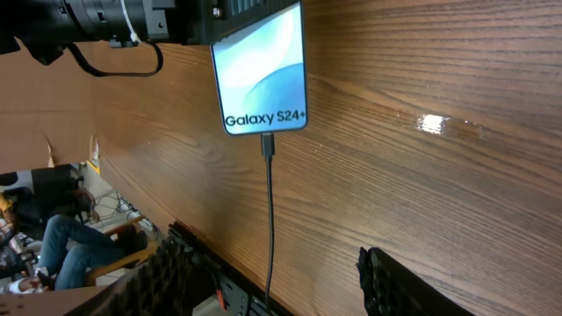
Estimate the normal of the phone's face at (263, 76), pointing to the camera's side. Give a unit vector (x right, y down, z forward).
[0.01, 0.37, -0.93]
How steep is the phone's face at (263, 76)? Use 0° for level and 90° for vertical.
39°.
